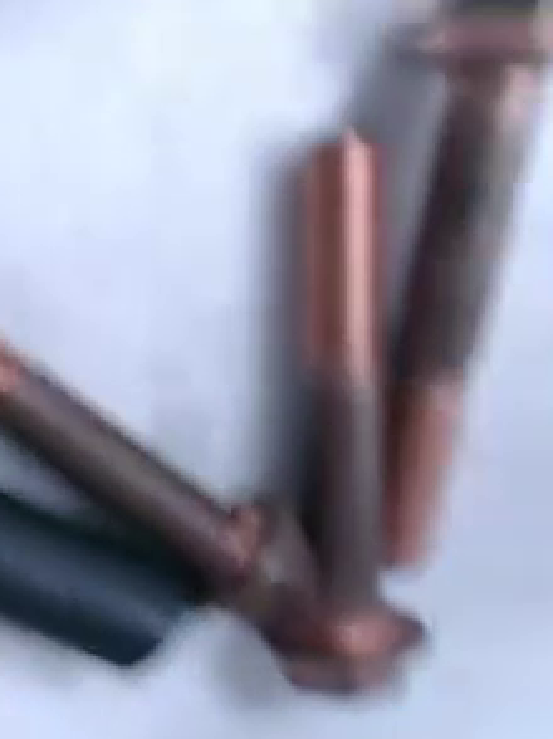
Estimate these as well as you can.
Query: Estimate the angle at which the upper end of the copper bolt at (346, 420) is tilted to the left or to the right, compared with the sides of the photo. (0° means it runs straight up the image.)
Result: left by 3°
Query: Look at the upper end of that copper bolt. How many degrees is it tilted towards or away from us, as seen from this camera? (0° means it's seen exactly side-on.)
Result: towards by 12°
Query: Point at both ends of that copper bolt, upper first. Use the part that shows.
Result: (332, 136) and (358, 693)
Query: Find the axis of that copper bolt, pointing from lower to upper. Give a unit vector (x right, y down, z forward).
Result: [-0.09, -0.98, -0.15]
